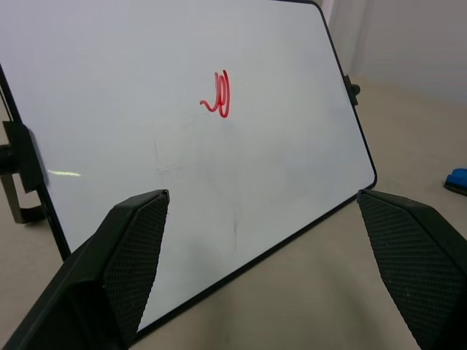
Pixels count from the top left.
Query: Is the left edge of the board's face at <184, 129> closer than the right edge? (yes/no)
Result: yes
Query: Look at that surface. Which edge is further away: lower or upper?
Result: the upper edge
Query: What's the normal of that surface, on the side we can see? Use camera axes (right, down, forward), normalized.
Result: x=0.59, y=-0.18, z=-0.78
